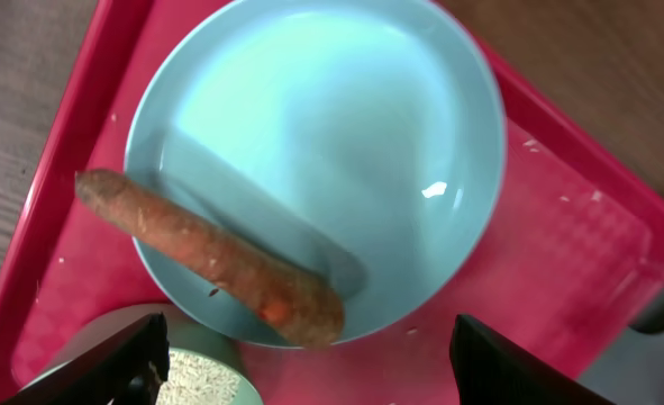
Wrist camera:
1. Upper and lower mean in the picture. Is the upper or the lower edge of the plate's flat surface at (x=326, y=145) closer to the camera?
the upper edge
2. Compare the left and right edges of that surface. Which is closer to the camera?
the left edge
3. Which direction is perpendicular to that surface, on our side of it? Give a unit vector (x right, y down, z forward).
[0.29, 0.40, -0.87]
